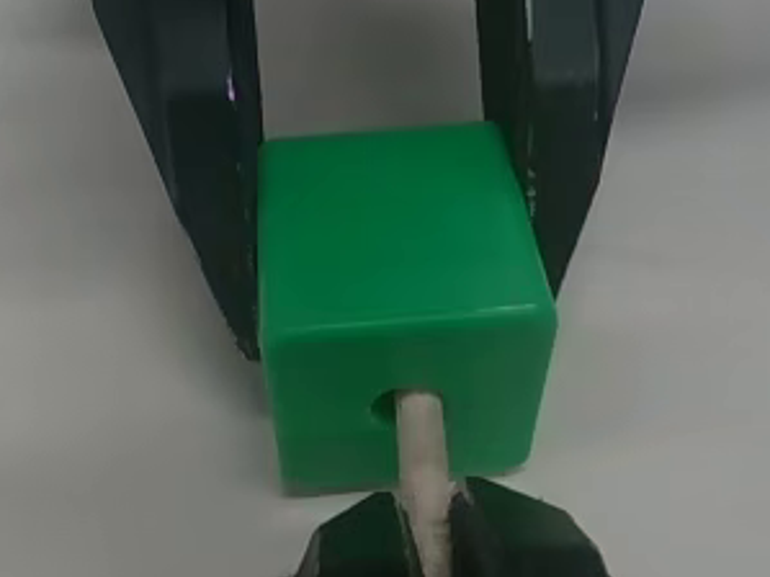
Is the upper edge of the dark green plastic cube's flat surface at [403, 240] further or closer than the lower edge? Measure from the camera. Further.
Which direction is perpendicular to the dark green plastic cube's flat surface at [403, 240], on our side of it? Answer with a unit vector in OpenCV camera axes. x=0.00, y=-0.69, z=-0.73
